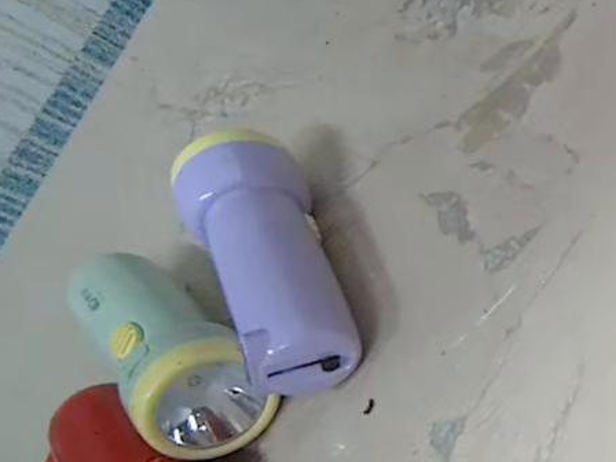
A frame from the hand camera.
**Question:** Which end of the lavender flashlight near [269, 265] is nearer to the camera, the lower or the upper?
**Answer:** lower

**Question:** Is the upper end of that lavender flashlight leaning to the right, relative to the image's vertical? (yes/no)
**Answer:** no

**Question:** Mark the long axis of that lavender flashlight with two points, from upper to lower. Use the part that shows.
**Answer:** [216, 132] and [318, 391]

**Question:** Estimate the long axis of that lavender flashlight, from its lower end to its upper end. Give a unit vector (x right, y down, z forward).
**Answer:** (-0.25, -0.69, 0.68)

